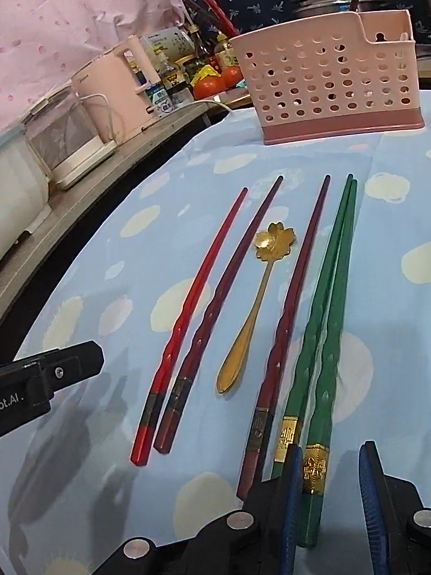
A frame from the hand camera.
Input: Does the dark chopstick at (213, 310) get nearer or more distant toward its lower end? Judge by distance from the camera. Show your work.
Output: Ends: lower (160, 452); upper (281, 175)
Axis, upper to lower (right, down, forward): x=-0.34, y=0.73, z=-0.60
Result: nearer
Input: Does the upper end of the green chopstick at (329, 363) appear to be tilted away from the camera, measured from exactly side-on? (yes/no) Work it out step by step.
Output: Ends: upper (354, 179); lower (304, 547)
Axis, lower to upper (right, down, forward): x=0.30, y=-0.72, z=0.62
Result: yes
